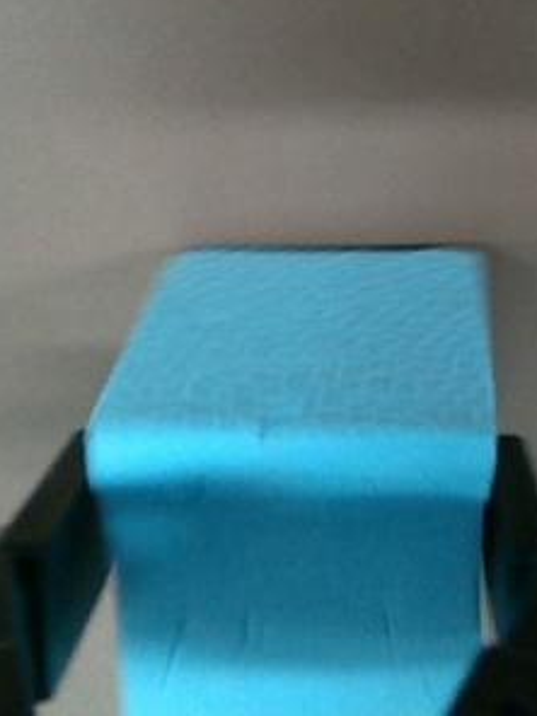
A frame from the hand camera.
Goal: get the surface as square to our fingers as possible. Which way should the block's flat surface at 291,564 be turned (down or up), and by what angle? turn it up by 9 deg
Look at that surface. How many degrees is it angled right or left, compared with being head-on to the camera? left by 5 deg
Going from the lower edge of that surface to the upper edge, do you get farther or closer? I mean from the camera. closer
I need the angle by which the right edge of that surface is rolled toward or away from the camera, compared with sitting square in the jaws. toward the camera by 1 deg
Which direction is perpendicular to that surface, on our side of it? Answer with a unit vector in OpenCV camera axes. (-0.10, 0.48, -0.87)
